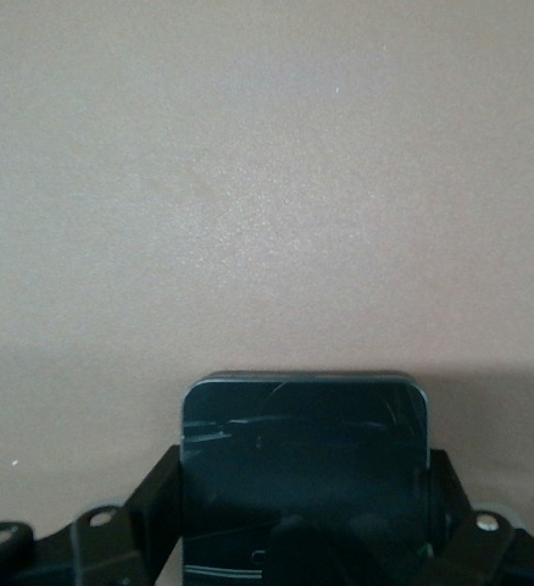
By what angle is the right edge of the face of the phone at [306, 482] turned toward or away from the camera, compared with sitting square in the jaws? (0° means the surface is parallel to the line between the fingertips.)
2 degrees toward
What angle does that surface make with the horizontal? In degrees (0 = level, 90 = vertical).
3 degrees
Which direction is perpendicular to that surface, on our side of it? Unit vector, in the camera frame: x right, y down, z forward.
(-0.19, -0.08, -0.98)
